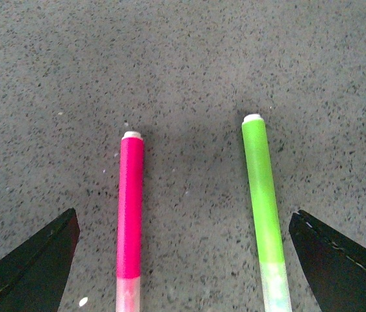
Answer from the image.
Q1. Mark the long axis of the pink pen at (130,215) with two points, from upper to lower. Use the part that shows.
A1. (133,131) and (127,311)

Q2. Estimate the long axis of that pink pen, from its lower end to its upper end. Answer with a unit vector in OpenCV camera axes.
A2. [-0.01, -0.97, 0.25]

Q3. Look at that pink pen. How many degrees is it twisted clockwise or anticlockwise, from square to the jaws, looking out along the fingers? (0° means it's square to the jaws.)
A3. 0°

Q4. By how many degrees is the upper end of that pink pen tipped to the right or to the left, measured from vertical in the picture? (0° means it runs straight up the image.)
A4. right by 2°

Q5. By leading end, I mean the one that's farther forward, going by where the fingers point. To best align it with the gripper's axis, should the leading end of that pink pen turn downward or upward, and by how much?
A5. turn it down by 46°

